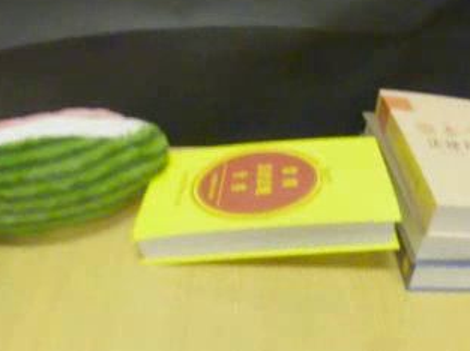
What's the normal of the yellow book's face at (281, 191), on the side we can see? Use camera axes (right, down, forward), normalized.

[-0.16, -0.83, -0.54]

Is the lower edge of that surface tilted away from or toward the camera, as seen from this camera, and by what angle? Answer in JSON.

{"direction": "toward", "degrees": 54}

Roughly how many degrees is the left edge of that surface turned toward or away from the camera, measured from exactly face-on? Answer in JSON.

{"direction": "away", "degrees": 9}

